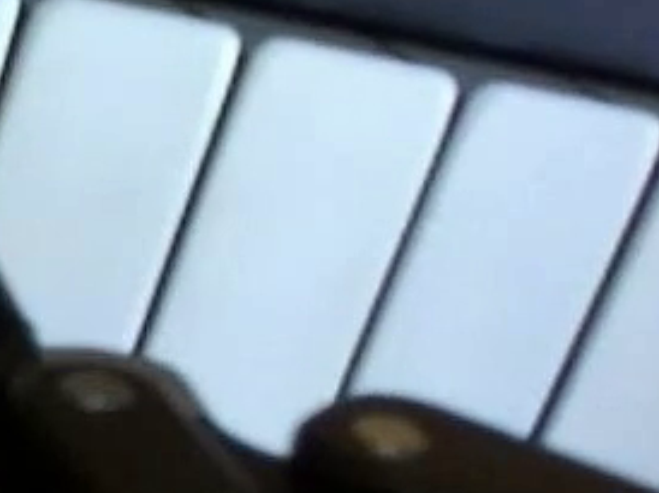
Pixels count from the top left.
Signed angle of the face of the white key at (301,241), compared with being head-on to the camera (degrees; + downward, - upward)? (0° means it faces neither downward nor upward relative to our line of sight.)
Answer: 24
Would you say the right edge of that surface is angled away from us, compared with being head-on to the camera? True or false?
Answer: True.
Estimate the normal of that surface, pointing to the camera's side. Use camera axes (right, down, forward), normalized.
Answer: x=0.40, y=0.38, z=-0.83
